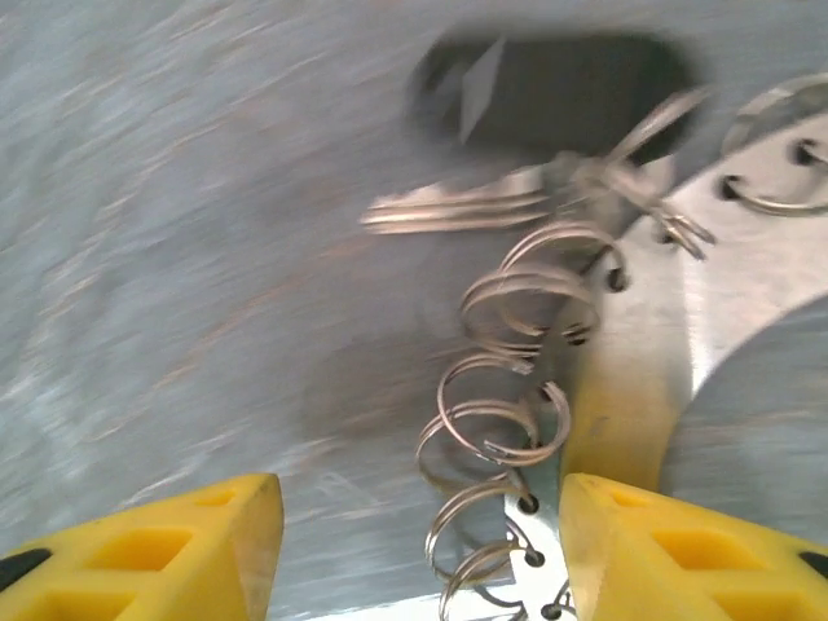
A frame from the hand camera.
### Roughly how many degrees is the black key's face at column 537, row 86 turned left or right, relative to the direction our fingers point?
Left by 11 degrees.

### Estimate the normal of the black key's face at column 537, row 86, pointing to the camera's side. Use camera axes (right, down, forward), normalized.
(-0.19, 0.13, -0.97)

